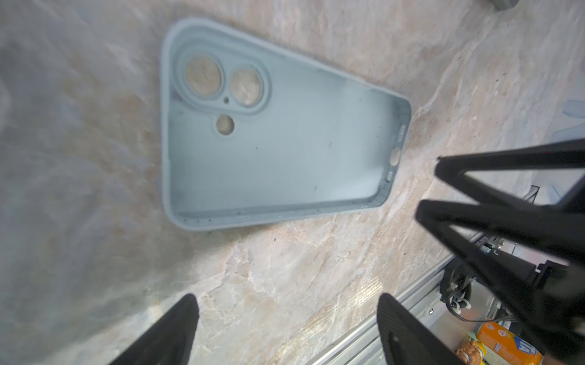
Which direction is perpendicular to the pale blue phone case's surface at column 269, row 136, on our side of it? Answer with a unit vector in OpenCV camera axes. (0.52, 0.29, -0.81)
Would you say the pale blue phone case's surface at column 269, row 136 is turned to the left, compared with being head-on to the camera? no
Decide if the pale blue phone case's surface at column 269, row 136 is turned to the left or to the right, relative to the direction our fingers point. to the right
